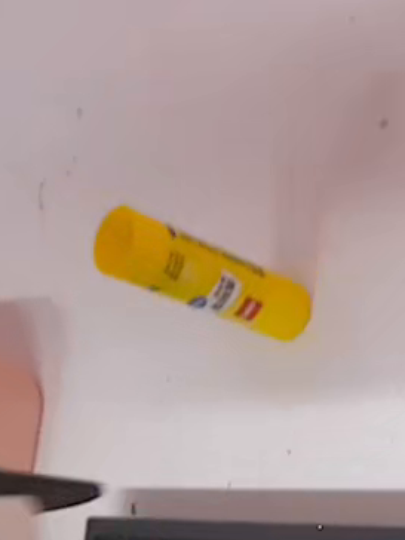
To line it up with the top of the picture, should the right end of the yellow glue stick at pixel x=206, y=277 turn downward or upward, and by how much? turn it 23 degrees upward
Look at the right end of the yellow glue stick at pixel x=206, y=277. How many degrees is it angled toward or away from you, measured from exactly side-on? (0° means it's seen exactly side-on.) 38 degrees away from me
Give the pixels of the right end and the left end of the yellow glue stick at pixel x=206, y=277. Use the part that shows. x=308, y=321 and x=98, y=230
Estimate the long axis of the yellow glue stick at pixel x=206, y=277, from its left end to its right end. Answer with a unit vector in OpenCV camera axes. [0.74, 0.30, 0.60]
